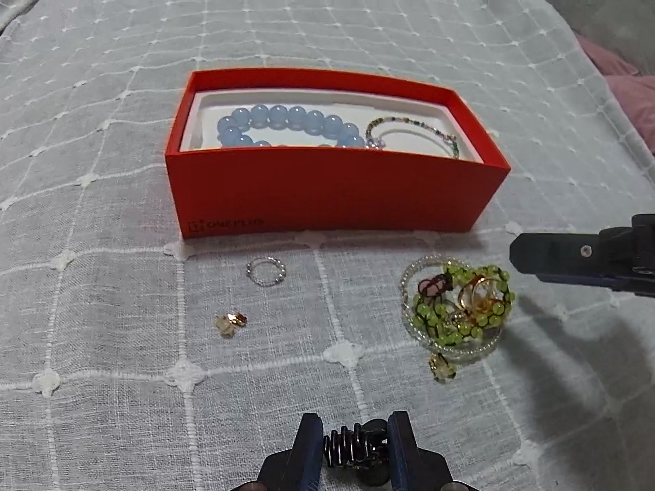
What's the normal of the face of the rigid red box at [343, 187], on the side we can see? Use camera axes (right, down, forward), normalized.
[0.15, 0.77, -0.62]

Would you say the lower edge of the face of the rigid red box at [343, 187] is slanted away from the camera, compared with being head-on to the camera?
Yes.

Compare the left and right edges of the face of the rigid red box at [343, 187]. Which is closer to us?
Left.

